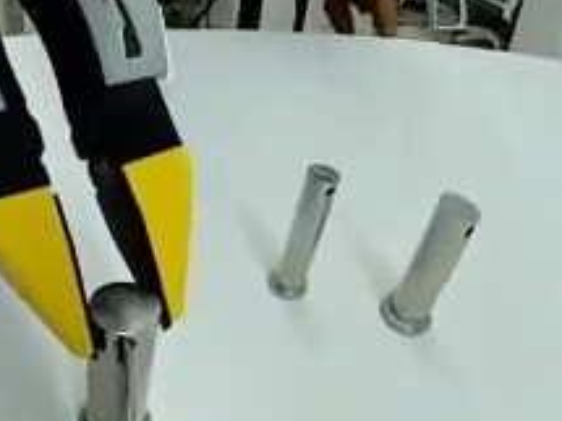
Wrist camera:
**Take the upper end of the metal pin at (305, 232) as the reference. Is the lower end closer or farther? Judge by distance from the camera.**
Farther

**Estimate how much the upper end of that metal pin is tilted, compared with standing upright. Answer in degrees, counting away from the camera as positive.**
0

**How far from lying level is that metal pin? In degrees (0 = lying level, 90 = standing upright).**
89 degrees

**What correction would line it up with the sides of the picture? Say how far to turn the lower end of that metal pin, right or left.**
Turn it 18 degrees right

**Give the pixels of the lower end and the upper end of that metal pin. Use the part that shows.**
(282, 298) and (326, 165)

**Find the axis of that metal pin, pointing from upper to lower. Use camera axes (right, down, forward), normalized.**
[-0.23, 0.79, 0.56]

